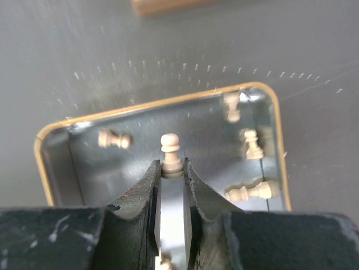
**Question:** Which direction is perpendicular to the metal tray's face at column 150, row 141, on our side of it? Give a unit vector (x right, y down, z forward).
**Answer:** [0.05, 0.12, -0.99]

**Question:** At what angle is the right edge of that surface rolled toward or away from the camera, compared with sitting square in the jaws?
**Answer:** 2 degrees away

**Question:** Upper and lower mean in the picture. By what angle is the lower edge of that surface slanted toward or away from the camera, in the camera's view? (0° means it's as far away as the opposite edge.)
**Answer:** 8 degrees away

